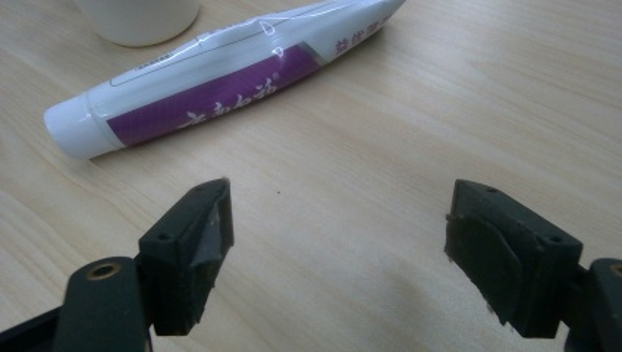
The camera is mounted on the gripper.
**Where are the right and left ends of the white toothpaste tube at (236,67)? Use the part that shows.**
(404,2) and (53,138)

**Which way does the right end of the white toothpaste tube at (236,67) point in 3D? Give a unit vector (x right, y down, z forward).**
x=0.89, y=-0.42, z=0.18

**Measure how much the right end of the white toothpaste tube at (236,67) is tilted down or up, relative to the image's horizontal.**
21° up

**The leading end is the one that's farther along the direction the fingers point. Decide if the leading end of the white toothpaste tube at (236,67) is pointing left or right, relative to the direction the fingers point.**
right

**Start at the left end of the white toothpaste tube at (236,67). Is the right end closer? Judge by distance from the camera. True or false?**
false

